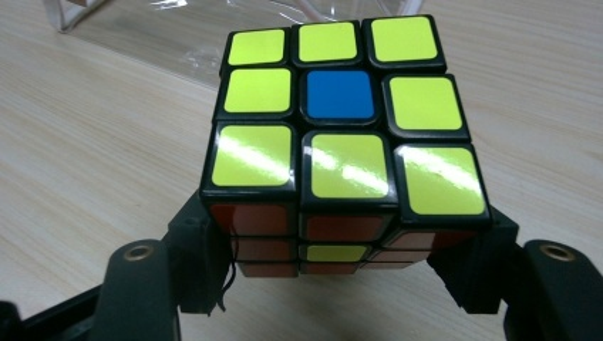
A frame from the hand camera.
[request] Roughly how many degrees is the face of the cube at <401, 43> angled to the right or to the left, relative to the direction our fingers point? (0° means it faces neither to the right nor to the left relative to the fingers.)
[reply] to the left by 4 deg
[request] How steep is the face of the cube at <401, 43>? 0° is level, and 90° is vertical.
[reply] 7 deg
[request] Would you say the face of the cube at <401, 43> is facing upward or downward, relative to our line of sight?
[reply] upward
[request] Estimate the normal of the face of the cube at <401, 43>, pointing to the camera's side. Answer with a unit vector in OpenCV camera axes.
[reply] (-0.04, -0.44, -0.90)
